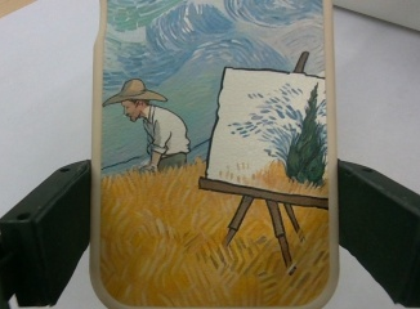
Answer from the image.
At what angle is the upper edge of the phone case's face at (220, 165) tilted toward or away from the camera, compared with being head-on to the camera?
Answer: 2° away from the camera.
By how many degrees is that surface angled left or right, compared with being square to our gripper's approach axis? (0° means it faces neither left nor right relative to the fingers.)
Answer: 1° left.
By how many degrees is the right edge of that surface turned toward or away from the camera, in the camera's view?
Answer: 6° away from the camera.
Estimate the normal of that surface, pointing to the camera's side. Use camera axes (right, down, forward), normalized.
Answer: (0.07, -0.07, -1.00)
